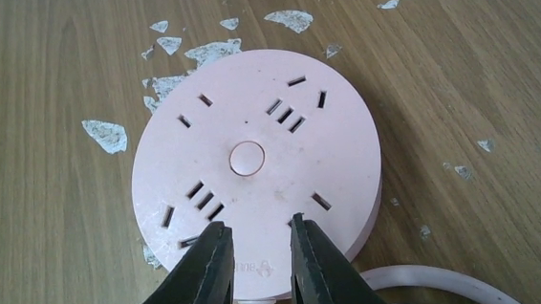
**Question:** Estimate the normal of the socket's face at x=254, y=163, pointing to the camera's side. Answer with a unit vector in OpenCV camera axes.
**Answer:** (-0.23, -0.33, -0.92)

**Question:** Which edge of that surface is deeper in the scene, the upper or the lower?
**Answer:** Upper.

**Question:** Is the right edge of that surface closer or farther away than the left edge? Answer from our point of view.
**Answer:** Closer.

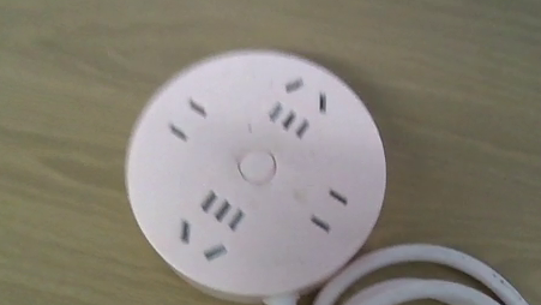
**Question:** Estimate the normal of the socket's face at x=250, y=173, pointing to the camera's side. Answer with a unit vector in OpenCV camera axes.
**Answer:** (0.03, -0.38, -0.92)

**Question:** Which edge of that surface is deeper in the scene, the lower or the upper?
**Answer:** Upper.

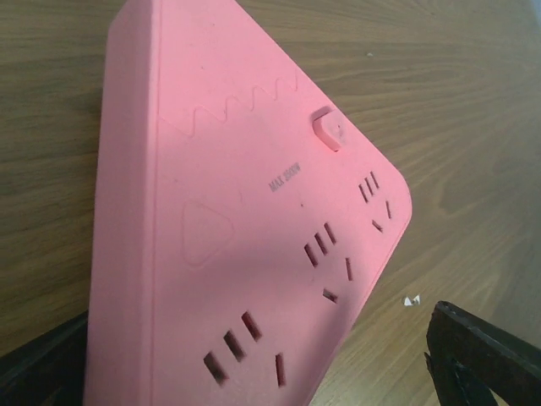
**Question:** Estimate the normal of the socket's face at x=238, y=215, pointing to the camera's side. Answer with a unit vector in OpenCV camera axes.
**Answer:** (0.69, -0.19, -0.70)

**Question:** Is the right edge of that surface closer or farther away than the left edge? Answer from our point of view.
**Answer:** Farther away.

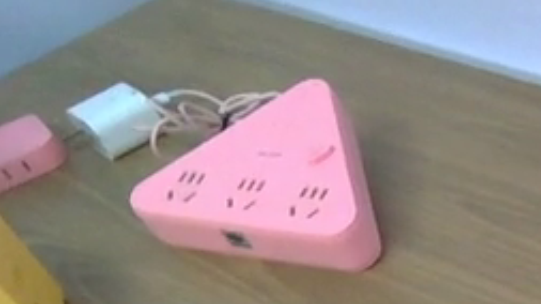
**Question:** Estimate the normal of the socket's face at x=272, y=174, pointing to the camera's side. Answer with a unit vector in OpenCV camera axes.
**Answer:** (-0.45, -0.71, -0.55)

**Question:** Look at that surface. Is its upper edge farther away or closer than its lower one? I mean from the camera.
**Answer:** Farther away.

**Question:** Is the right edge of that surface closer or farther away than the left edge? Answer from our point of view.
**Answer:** Closer.

